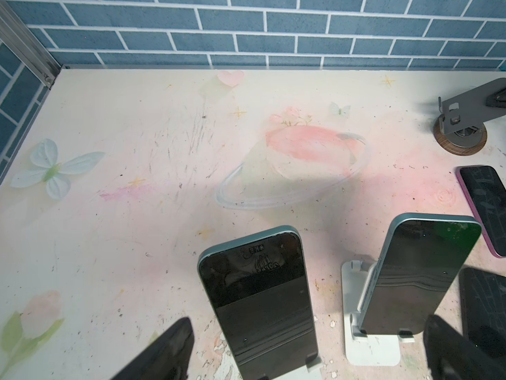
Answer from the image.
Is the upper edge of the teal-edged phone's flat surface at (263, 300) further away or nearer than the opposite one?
nearer
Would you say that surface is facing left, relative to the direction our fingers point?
nope
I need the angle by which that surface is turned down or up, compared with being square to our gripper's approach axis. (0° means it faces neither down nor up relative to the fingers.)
up by 2°
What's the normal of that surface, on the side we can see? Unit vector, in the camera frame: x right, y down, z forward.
[0.09, 0.40, -0.91]
